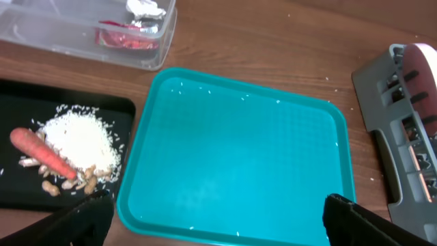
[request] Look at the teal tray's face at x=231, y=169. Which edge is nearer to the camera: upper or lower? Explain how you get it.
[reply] Normal (right, down, forward): x=0.20, y=-0.39, z=-0.90
Result: the lower edge
